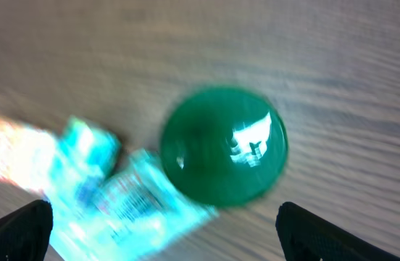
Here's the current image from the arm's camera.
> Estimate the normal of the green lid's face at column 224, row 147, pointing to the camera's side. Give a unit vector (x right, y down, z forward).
[-0.04, -0.08, -1.00]
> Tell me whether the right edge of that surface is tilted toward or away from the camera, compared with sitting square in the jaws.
Toward
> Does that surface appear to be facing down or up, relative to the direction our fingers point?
Up
